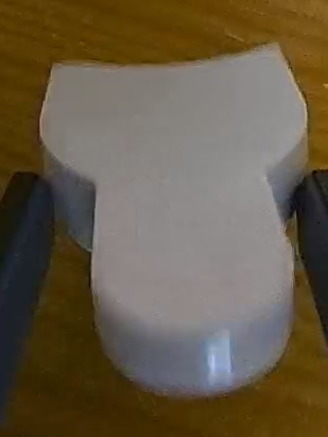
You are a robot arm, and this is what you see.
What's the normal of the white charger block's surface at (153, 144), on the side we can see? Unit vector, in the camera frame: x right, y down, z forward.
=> (-0.08, -0.58, -0.81)
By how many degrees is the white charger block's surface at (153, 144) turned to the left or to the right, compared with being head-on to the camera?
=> 7 deg to the left
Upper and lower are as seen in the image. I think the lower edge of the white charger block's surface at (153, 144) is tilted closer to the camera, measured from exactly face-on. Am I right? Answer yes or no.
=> Yes
